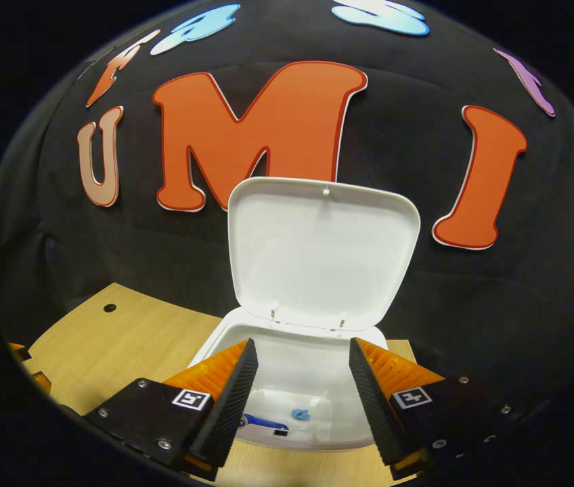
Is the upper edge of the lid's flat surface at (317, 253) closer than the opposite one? Yes.
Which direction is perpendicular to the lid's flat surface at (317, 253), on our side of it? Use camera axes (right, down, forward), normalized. [-0.25, 0.38, -0.89]
